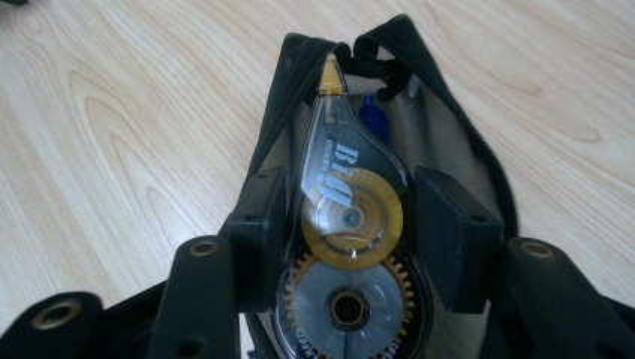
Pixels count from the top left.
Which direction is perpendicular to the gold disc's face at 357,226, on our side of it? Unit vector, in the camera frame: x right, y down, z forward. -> x=-0.09, y=-0.21, z=-0.97
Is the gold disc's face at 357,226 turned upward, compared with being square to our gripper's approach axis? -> yes
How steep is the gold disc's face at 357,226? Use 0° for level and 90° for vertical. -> 5 degrees
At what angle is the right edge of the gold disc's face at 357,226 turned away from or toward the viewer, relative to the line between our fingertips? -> 6 degrees toward the viewer
